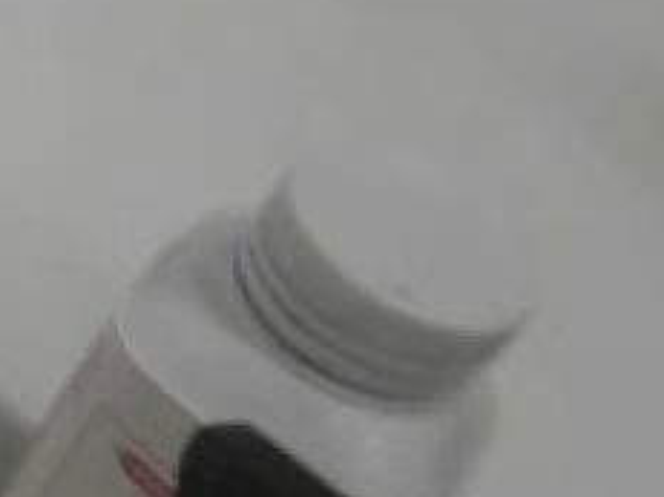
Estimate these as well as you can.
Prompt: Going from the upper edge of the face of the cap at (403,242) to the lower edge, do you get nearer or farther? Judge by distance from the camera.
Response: nearer

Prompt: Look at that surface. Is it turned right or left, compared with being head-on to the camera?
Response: right

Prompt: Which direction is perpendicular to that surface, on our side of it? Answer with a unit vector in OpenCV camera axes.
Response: [0.45, -0.65, -0.61]

